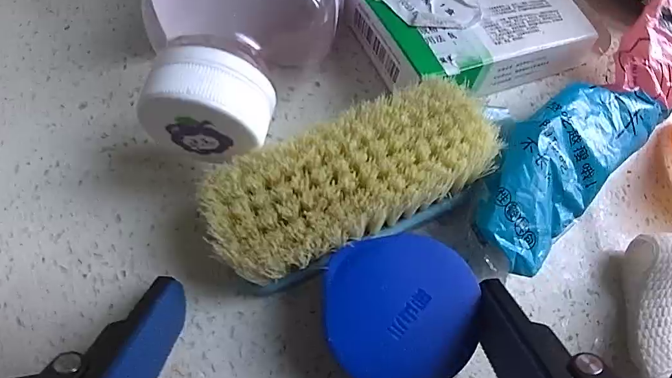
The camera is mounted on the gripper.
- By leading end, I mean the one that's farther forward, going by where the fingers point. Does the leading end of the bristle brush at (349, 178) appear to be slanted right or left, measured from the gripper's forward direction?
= Right
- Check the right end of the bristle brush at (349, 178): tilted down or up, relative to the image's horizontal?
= Up
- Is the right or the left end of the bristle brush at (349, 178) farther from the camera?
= Right
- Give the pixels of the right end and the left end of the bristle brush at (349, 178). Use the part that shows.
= (488, 107) and (209, 247)
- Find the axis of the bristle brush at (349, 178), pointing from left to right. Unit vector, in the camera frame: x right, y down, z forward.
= [0.88, -0.44, 0.18]
